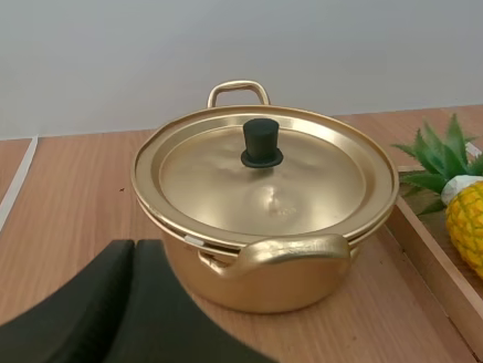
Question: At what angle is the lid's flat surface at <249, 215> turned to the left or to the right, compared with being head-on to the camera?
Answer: 3 degrees to the right.

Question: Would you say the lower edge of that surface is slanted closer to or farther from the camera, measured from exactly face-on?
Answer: Closer to the camera.

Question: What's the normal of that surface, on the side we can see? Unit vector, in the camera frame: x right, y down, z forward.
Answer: (0.02, -0.82, -0.57)

